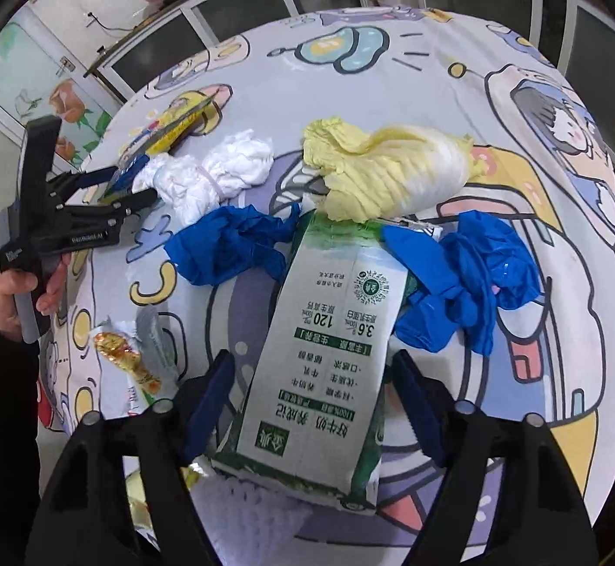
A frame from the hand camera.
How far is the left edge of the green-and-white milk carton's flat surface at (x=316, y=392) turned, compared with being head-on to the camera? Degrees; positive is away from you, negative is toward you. 12
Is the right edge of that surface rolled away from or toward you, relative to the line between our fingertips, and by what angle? 12 deg toward
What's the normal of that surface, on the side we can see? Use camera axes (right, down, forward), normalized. (-0.23, -0.25, -0.94)
